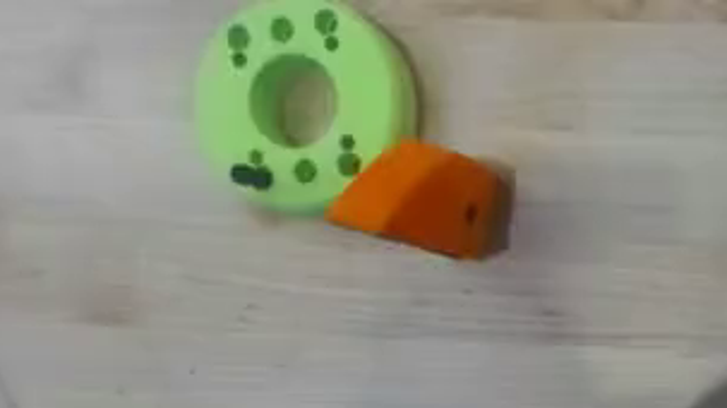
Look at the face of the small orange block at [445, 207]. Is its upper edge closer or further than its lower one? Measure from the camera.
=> Closer.
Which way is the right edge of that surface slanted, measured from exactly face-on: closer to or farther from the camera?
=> Farther from the camera.
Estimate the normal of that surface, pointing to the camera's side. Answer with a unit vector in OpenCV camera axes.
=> [0.84, 0.16, -0.52]
